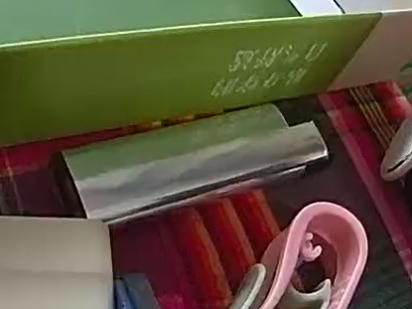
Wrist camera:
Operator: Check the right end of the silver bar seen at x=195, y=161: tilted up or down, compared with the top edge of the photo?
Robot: up
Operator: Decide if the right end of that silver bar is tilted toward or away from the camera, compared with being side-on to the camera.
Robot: away
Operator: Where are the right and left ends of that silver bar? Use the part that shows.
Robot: x=322, y=128 and x=67, y=193
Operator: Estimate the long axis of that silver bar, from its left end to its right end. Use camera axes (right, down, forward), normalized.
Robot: x=0.83, y=-0.20, z=0.53
